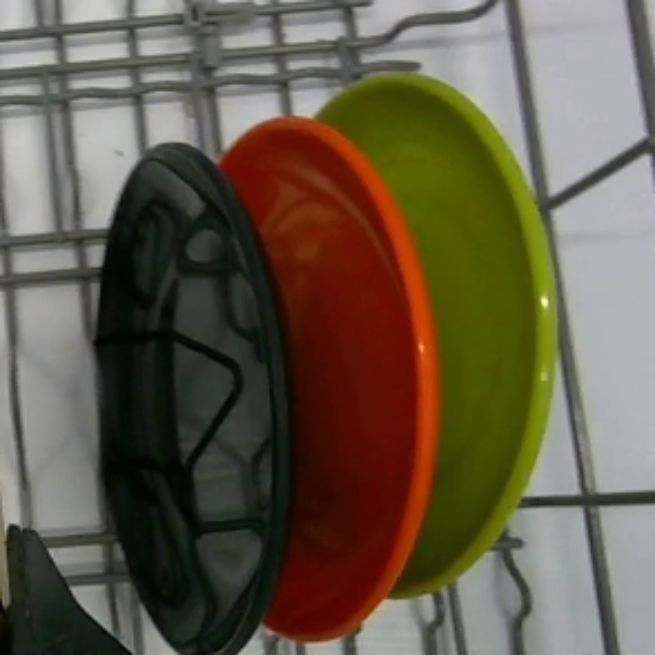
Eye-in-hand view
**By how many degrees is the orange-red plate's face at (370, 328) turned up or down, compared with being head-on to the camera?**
Up by 6 degrees.

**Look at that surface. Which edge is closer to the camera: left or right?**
Right.

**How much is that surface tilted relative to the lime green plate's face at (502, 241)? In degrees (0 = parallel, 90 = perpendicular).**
4 degrees.

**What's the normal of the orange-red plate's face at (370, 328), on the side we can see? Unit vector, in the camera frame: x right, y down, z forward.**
(-0.82, -0.06, -0.58)

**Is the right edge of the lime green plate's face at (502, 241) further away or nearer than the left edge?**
Nearer.

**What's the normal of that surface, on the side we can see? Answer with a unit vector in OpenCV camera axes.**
(-0.85, -0.03, -0.53)

